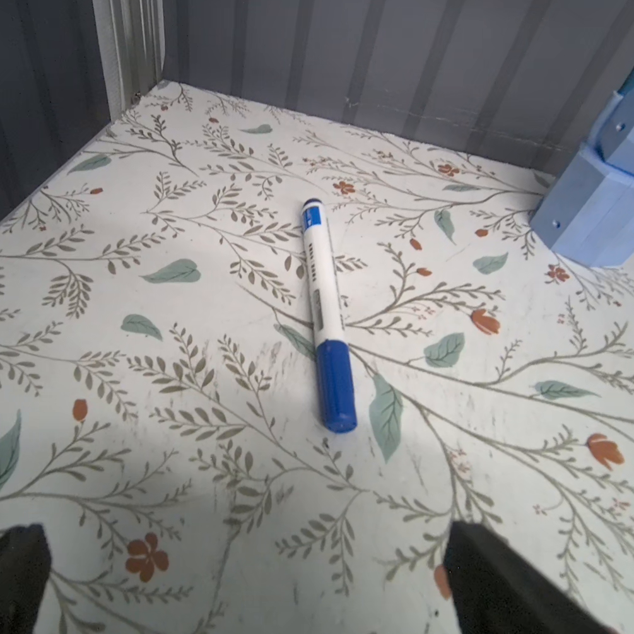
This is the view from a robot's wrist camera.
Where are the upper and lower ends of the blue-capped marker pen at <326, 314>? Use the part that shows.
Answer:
<310, 198> and <343, 432>
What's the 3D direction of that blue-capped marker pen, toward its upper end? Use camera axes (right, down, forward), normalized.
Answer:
(-0.10, -0.78, 0.61)
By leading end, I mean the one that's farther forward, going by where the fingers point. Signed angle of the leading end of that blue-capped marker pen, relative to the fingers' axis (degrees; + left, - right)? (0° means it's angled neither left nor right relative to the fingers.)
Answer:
-1
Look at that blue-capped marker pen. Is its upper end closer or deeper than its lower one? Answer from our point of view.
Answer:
Deeper.
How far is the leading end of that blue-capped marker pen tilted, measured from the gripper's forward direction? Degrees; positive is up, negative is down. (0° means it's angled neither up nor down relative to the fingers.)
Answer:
23
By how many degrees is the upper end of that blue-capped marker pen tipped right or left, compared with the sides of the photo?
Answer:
Left by 8 deg.
